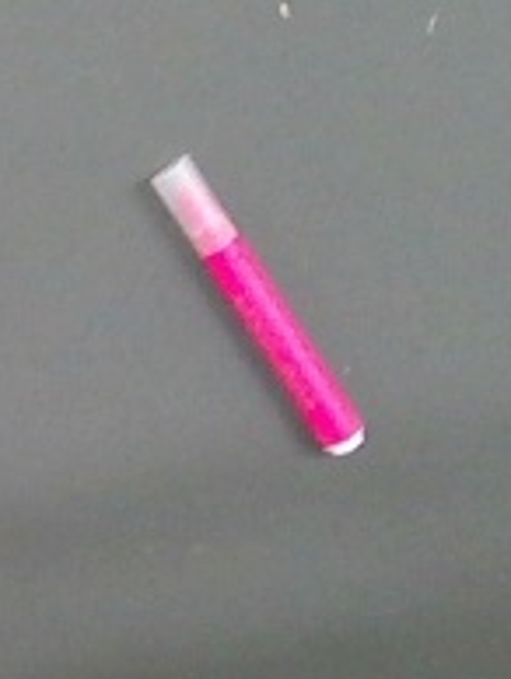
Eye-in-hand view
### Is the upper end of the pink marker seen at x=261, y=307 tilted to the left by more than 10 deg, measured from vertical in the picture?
yes

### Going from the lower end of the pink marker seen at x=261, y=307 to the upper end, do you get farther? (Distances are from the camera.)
no

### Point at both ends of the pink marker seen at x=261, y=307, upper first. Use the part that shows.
x=168, y=167 and x=353, y=447

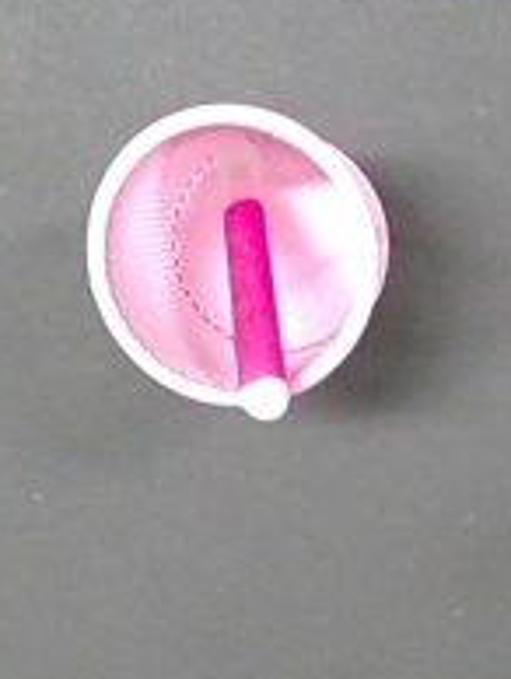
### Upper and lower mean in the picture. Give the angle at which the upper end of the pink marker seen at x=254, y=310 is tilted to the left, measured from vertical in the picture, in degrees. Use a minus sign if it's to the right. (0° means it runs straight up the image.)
6

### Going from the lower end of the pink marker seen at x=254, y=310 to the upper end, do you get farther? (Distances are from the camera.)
yes

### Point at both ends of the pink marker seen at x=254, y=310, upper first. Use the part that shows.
x=242, y=198 and x=266, y=419

